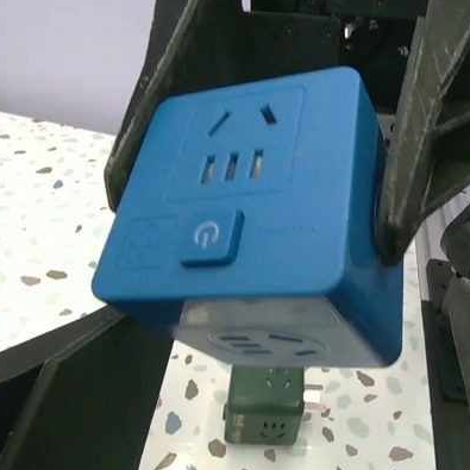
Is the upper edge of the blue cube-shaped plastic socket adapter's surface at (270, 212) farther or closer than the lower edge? farther
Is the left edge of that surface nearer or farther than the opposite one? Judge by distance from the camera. farther
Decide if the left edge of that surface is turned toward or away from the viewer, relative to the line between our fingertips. away from the viewer
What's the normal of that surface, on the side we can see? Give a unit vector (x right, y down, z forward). x=-0.46, y=-0.47, z=-0.76
